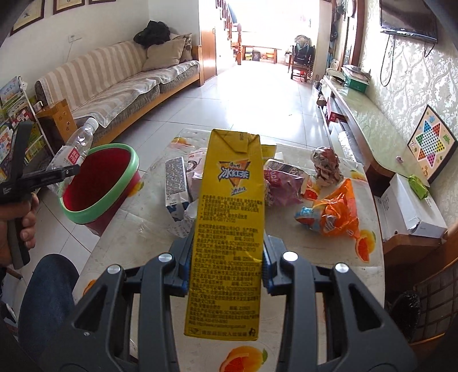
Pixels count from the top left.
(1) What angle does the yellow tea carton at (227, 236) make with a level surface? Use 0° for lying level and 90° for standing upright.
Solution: 13 degrees
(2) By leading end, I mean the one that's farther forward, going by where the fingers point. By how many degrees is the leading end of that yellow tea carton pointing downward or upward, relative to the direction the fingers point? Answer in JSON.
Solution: {"direction": "up", "degrees": 45}
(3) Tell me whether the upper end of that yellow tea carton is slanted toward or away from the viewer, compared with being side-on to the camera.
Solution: Away
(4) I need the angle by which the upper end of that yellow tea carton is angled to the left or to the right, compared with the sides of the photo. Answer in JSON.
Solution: {"direction": "right", "degrees": 2}
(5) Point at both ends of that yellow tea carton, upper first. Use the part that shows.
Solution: (231, 129) and (223, 340)
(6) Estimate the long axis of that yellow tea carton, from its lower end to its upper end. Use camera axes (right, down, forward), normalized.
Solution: x=0.04, y=-0.88, z=0.47
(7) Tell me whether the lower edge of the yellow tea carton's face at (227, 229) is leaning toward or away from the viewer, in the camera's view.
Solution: Toward
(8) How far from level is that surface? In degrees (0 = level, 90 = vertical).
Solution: 14 degrees
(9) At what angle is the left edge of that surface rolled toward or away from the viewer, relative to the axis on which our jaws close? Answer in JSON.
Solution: {"direction": "toward", "degrees": 4}
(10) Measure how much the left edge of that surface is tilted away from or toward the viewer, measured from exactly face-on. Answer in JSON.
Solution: {"direction": "toward", "degrees": 4}
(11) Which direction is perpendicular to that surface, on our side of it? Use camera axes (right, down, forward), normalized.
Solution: x=0.07, y=-0.47, z=-0.88
